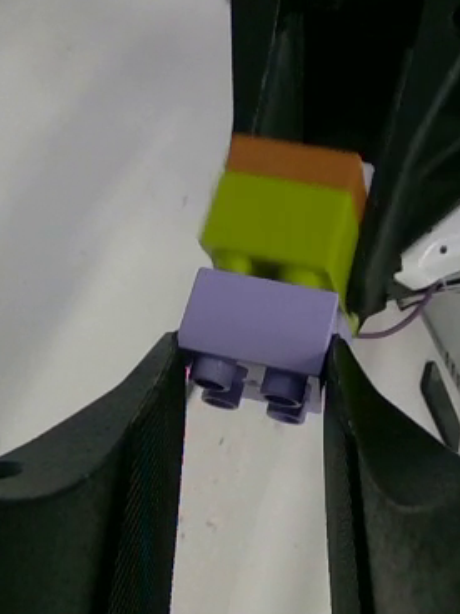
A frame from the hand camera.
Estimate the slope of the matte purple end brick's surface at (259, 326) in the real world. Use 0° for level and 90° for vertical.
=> 60°
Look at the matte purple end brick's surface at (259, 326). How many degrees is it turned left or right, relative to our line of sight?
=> Left by 4°
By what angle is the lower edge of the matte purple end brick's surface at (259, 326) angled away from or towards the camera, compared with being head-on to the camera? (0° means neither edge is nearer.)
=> Towards the camera by 19°
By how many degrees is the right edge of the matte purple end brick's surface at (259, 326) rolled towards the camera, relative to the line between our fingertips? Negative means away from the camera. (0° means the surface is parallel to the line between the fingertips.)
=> 2
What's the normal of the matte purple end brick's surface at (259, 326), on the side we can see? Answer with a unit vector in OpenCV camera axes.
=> (-0.11, -0.34, -0.93)
